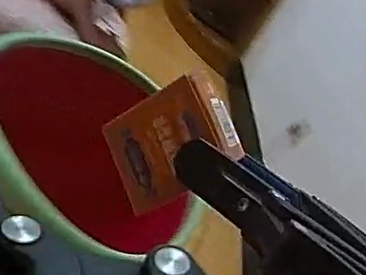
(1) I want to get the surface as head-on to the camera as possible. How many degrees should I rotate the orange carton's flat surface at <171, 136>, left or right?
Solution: Turn it 23° right
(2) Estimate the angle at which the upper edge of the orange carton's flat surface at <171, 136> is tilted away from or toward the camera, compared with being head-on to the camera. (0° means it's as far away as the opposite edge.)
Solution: 12° toward the camera
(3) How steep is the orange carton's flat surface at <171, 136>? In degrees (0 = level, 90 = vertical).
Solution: 88°
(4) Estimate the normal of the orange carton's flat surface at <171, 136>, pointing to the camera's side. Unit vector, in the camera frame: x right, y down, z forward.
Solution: [-0.37, 0.19, -0.91]
